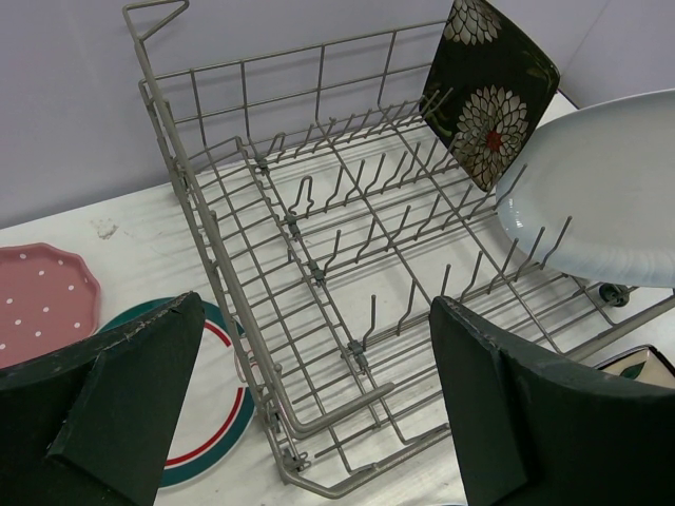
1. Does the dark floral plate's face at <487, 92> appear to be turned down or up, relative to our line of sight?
down
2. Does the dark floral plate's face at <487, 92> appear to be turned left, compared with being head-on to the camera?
yes
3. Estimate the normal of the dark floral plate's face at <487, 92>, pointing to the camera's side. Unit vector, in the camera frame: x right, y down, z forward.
[-0.90, 0.31, -0.30]
